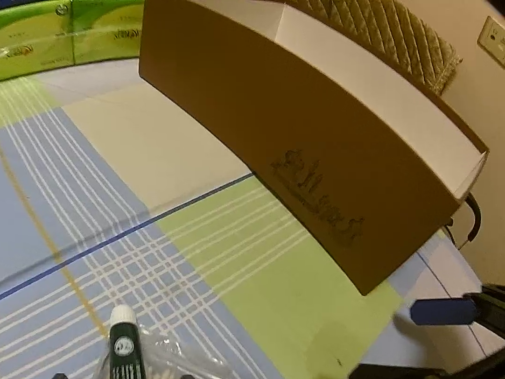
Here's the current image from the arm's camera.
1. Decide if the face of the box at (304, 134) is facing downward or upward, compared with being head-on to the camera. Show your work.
Normal (right, down, forward): x=-0.69, y=0.30, z=-0.65
Result: down
